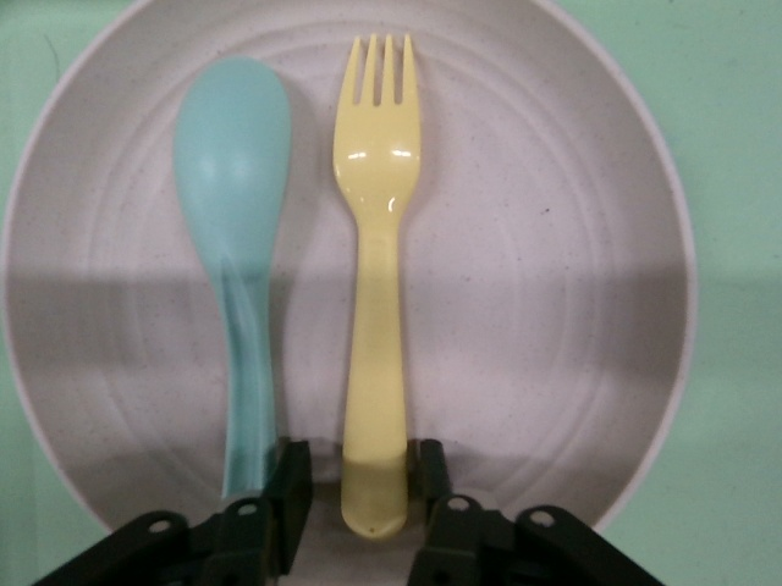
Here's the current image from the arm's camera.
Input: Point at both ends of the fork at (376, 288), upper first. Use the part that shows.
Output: (378, 33) and (374, 538)
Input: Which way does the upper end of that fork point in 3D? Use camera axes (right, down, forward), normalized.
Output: (0.01, -1.00, -0.05)
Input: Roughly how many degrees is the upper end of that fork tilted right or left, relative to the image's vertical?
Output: Right by 1°
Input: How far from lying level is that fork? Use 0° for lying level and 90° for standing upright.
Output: 2°
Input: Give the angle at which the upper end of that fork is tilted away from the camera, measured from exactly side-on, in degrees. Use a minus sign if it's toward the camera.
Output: -3
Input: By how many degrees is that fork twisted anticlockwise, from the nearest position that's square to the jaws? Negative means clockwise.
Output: -1
